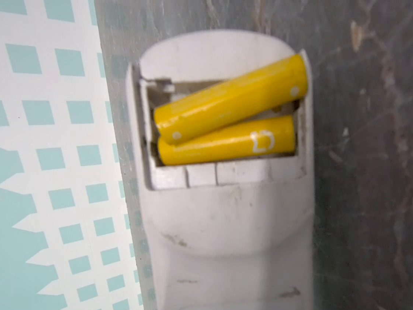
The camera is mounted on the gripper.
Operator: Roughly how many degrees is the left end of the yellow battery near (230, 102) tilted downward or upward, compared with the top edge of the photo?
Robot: down by 22 deg
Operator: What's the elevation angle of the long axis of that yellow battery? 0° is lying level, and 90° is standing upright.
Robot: 49 deg
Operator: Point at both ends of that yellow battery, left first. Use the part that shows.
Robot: (158, 131) and (306, 72)
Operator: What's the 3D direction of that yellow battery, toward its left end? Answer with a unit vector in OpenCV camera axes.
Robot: (-0.93, 0.33, 0.19)
